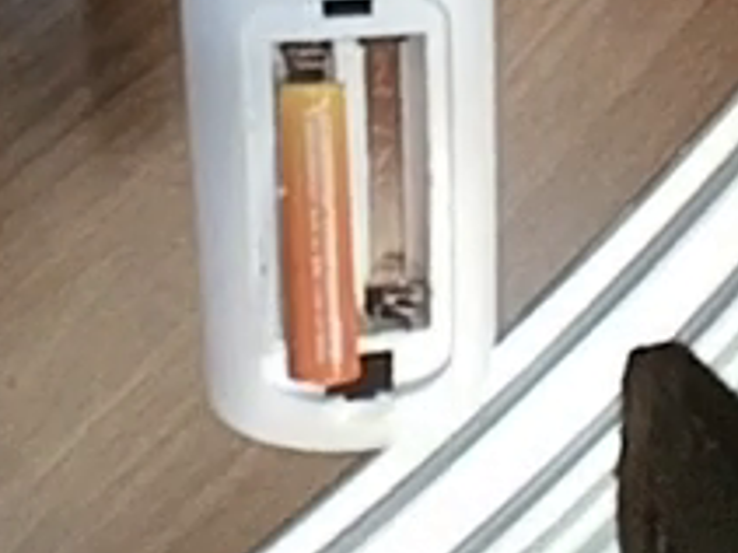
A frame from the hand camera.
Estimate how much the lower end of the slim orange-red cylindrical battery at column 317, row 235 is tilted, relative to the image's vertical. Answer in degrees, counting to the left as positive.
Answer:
-2
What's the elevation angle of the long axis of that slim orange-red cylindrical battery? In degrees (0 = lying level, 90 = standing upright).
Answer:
1 degree
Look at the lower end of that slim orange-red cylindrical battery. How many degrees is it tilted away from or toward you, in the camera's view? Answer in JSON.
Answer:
{"direction": "away", "degrees": 15}
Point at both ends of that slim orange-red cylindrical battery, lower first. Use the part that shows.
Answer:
column 323, row 387 and column 311, row 84
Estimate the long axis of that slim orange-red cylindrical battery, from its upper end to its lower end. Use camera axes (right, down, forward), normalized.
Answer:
[0.04, 0.96, 0.29]
